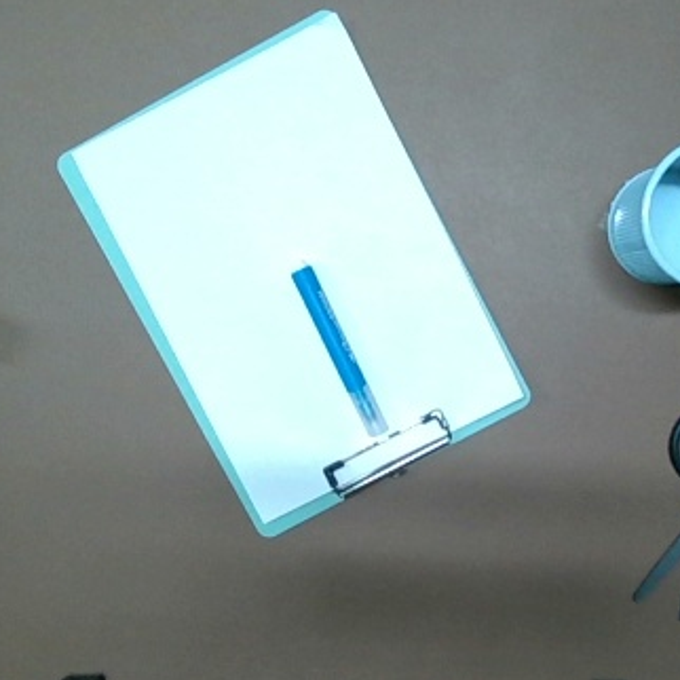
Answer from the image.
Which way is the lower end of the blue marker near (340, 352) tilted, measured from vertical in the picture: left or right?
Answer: right
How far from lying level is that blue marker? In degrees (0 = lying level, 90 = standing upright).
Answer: 6°
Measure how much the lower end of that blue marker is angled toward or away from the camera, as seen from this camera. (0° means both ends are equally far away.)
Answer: away by 5°
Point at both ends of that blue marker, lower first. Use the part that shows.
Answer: (380, 435) and (299, 267)
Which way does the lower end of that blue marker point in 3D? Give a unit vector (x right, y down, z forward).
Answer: [0.43, 0.90, 0.07]
